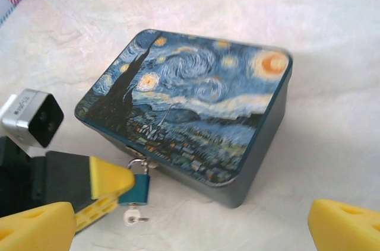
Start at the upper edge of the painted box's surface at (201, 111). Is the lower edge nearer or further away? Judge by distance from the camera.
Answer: Nearer
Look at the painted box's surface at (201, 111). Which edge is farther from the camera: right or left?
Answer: Left
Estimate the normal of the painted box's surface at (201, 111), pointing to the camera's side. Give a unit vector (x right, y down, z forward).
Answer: x=-0.31, y=-0.45, z=-0.84
